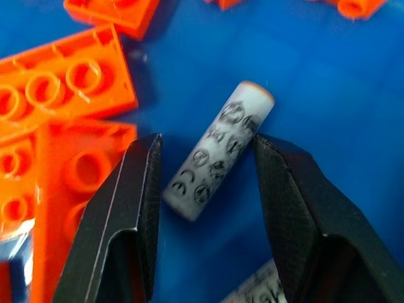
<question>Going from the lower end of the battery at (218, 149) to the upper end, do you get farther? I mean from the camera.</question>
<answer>Yes.</answer>
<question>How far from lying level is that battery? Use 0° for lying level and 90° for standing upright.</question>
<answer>1°.</answer>
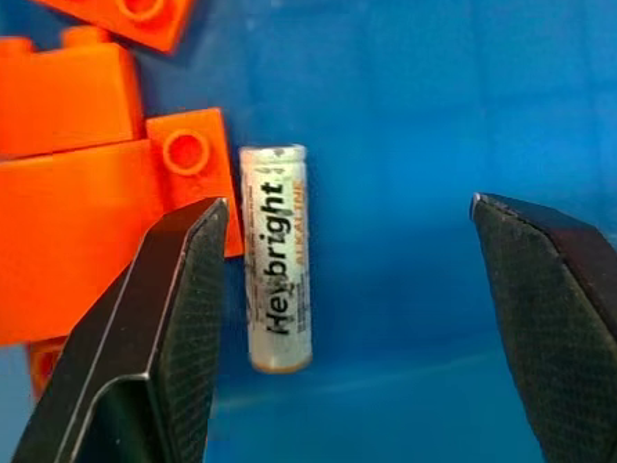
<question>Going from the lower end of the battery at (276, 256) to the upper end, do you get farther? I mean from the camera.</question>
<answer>No.</answer>
